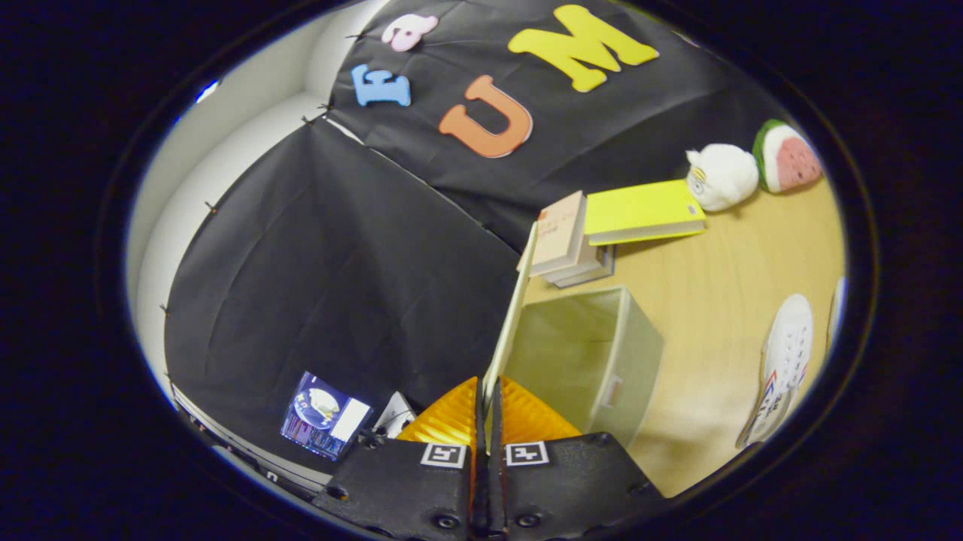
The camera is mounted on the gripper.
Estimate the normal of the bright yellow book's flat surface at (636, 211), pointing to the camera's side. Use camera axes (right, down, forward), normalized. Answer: (-0.54, -0.61, -0.58)
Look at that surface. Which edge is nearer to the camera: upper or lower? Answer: The lower edge
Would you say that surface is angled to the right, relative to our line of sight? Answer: No
